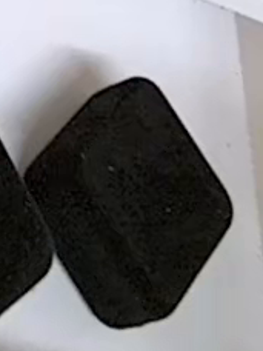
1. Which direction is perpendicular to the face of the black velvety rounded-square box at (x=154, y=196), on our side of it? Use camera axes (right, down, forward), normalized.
[0.69, -0.19, -0.70]
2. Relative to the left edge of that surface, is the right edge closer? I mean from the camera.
nope
